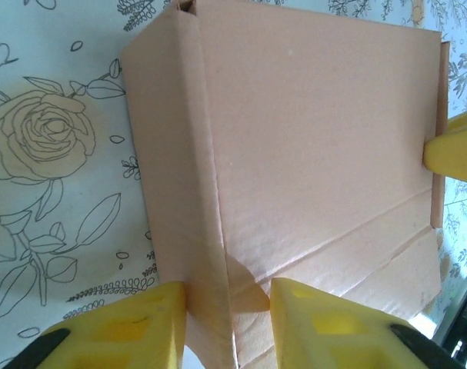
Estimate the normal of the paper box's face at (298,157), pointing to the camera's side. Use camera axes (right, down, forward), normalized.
x=0.62, y=0.10, z=-0.78
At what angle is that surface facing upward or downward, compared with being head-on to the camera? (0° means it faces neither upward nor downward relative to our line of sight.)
3 deg down
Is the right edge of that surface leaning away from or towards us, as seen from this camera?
away
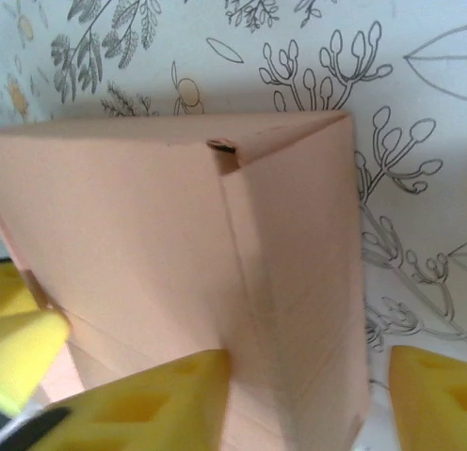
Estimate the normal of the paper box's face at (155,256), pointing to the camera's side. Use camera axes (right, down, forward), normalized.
x=-0.68, y=0.42, z=-0.60
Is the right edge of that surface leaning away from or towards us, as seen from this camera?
towards
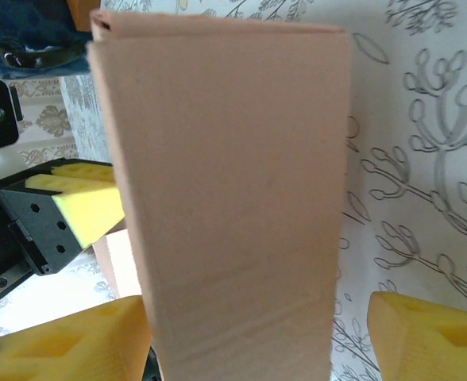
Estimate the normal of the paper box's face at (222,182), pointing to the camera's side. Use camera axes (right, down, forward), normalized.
x=0.35, y=0.35, z=-0.87
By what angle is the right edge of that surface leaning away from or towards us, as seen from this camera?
20 deg away
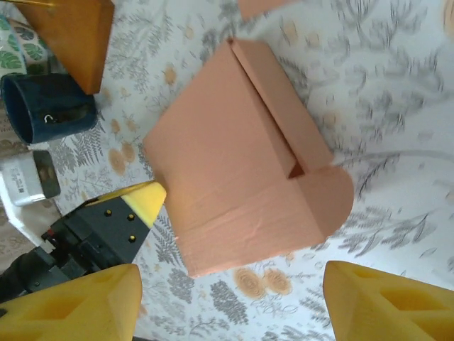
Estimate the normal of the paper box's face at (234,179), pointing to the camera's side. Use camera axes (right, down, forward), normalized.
x=-0.72, y=0.12, z=-0.69
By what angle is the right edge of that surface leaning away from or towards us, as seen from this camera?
45 deg towards
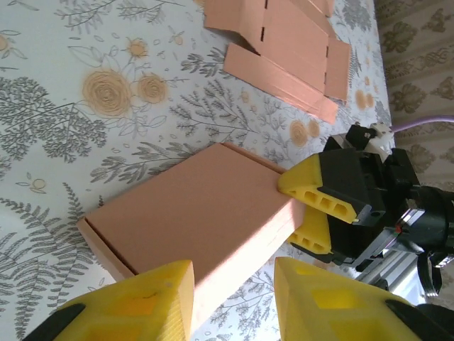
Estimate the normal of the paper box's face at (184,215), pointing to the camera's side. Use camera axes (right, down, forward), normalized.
x=-0.04, y=-0.82, z=-0.58
